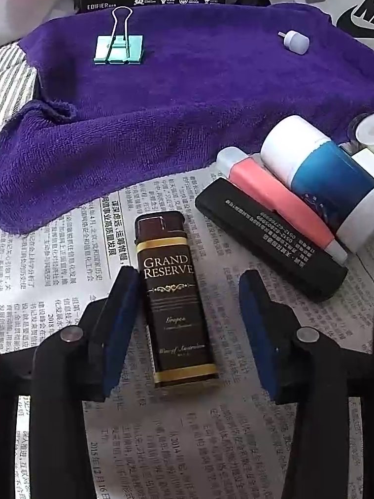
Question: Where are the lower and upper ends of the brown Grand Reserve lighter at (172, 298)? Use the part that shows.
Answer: (186, 383) and (160, 212)

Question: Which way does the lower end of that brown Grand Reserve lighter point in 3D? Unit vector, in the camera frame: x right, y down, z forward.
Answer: [0.16, 0.84, -0.52]

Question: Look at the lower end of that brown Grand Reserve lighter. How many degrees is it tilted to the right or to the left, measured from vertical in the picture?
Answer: To the right by 9°

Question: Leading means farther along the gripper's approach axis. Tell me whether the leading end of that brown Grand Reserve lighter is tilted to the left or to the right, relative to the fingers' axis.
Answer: To the left

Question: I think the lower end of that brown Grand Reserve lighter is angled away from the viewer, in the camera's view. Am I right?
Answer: No

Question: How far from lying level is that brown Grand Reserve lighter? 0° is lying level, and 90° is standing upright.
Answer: 4°

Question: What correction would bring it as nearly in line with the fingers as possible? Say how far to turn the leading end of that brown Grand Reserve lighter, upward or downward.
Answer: Turn it downward by 34°

